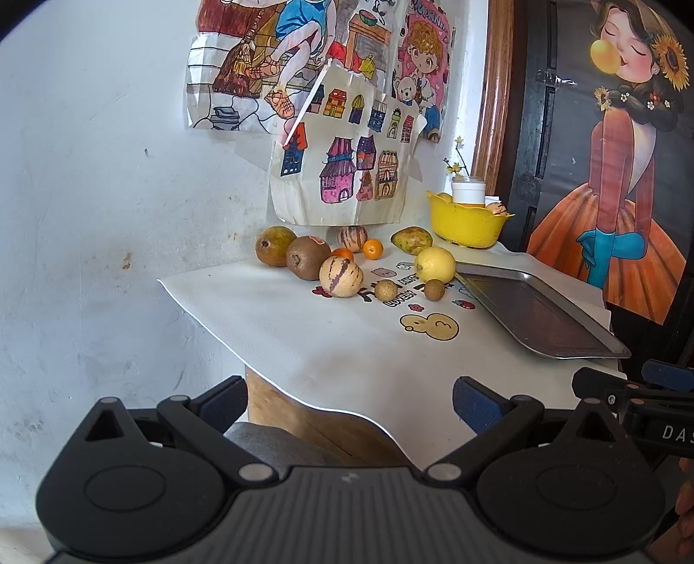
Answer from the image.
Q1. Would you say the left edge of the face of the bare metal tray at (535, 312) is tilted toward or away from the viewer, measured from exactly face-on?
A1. Toward the viewer

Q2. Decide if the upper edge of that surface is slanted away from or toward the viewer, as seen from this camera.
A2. Away from the viewer

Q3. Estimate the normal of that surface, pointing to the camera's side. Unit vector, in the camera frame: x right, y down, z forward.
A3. x=0.11, y=-0.92, z=-0.37

